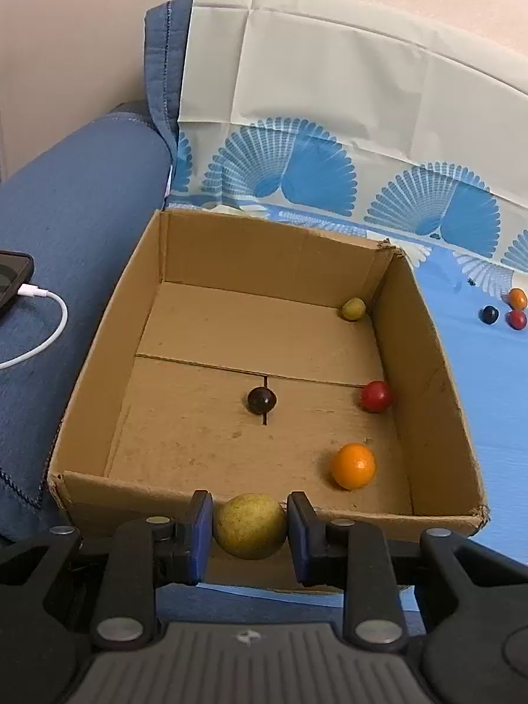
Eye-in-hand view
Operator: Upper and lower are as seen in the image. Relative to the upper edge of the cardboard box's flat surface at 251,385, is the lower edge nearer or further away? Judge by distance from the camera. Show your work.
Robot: Normal (right, down, forward): x=0.16, y=-0.71, z=-0.69
Result: nearer
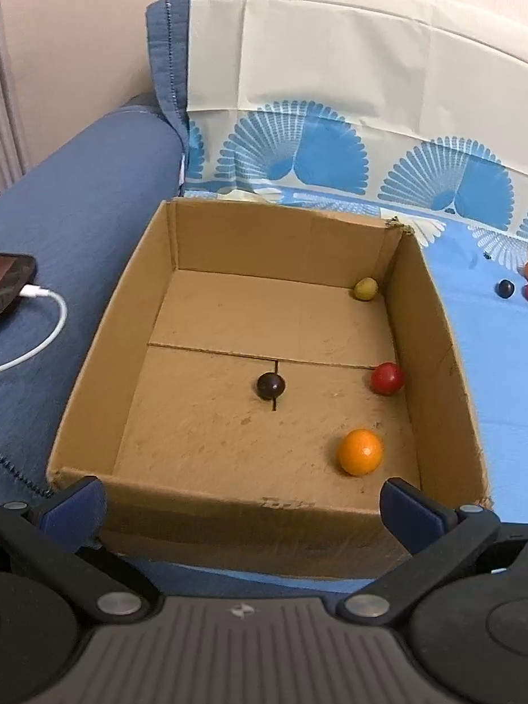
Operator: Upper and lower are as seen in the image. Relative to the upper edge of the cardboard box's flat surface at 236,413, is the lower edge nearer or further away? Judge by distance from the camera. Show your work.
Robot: Normal (right, down, forward): x=0.08, y=-0.67, z=-0.74
Result: nearer
